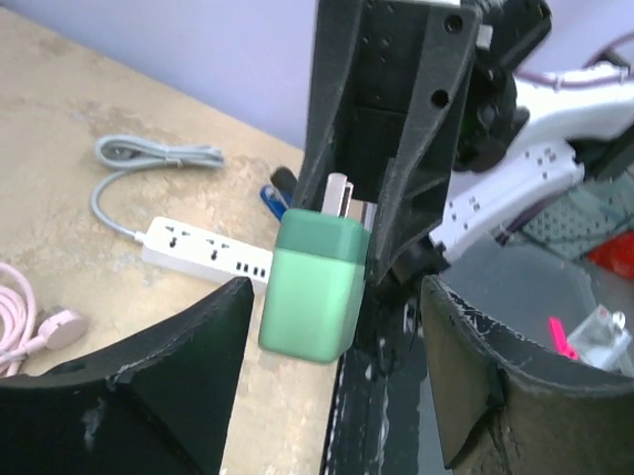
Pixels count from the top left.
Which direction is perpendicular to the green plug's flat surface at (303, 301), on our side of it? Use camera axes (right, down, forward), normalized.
[-0.24, 0.02, -0.97]
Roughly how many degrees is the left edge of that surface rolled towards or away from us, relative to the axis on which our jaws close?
away by 9°
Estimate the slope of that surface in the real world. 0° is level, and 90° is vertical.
55°
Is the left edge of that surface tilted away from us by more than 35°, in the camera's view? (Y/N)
N
